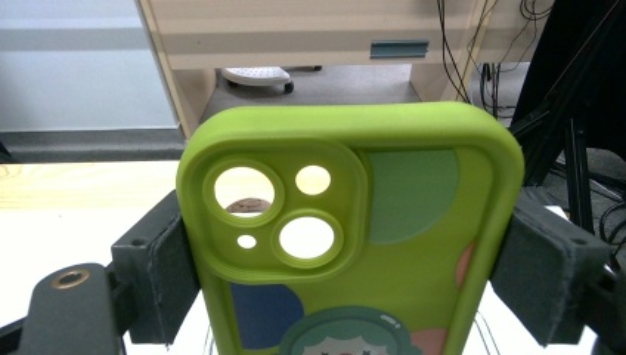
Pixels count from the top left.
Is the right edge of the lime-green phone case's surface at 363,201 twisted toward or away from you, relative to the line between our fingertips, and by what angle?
away from me by 1°
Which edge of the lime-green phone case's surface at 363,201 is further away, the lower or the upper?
the lower edge
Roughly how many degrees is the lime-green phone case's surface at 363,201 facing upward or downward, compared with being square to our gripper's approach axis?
downward by 7°
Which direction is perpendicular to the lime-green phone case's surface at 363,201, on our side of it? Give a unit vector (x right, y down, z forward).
x=0.02, y=0.42, z=-0.91
